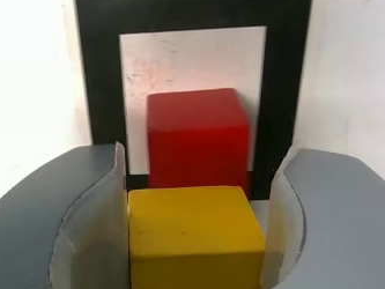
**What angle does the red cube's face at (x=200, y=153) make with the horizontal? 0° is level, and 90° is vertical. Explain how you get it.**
Normal (right, down, forward): [0.08, 0.40, -0.91]
Up: [0.08, 0.45, -0.89]
Result: 3°

